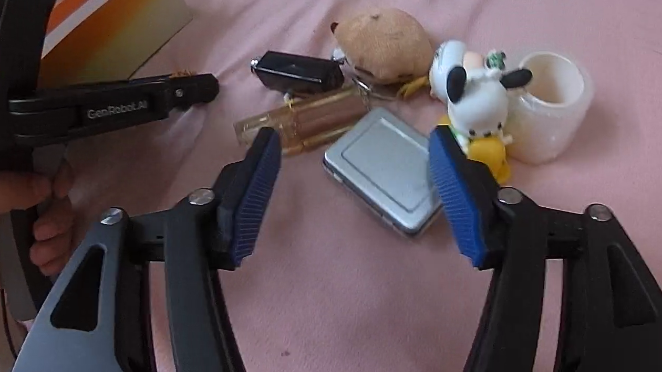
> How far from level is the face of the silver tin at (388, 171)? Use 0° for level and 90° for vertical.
4 deg
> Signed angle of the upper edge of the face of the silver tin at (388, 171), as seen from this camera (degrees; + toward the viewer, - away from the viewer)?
-28
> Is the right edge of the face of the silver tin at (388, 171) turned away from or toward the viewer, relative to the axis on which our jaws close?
toward
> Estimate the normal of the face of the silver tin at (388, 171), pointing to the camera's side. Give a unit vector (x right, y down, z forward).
[-0.24, -0.43, -0.87]
